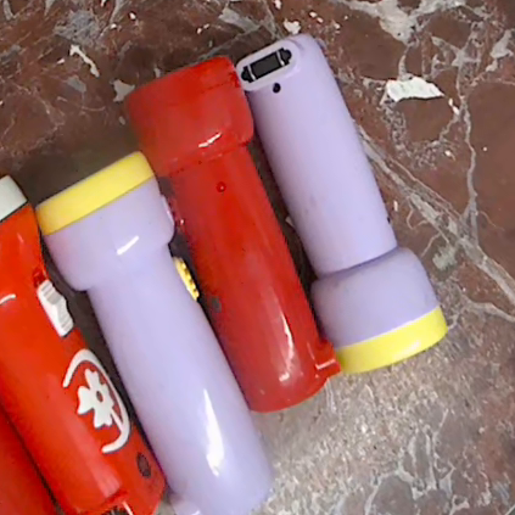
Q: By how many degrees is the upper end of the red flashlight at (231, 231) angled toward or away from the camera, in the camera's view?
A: toward the camera by 7 deg
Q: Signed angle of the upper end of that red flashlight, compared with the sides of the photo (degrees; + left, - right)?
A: 20
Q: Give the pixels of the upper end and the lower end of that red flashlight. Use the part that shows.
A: (172, 73) and (296, 404)
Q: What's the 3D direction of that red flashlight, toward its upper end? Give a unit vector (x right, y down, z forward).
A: [-0.36, -0.92, -0.16]
